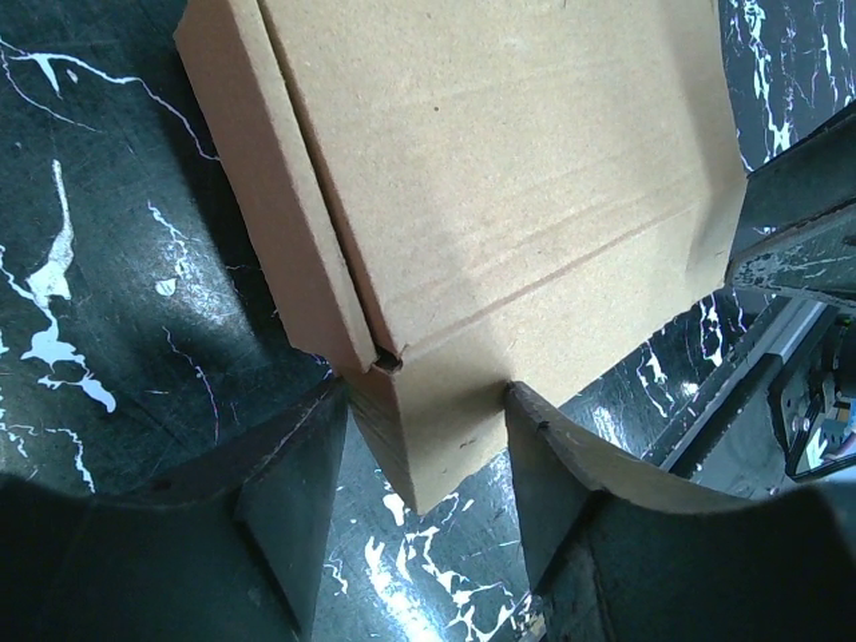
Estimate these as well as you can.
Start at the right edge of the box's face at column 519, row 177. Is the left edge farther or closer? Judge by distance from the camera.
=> closer
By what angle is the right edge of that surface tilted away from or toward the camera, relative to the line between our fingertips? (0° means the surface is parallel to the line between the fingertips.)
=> 34 degrees away from the camera
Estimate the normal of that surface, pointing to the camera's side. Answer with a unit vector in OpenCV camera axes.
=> x=0.55, y=0.03, z=-0.83
